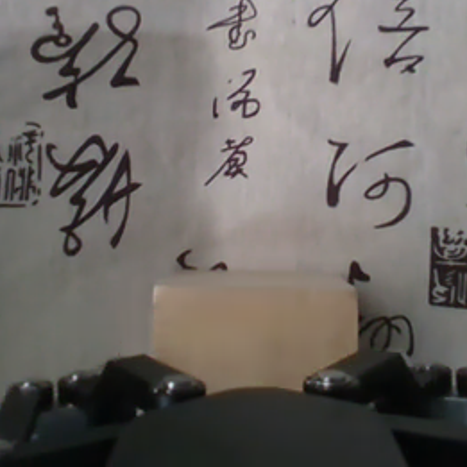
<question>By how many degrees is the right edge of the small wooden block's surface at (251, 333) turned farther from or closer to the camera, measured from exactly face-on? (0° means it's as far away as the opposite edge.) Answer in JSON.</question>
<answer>{"direction": "closer", "degrees": 2}</answer>
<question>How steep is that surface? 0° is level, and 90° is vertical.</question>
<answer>3 degrees</answer>
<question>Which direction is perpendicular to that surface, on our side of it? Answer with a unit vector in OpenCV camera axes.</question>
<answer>(-0.05, -0.02, -1.00)</answer>
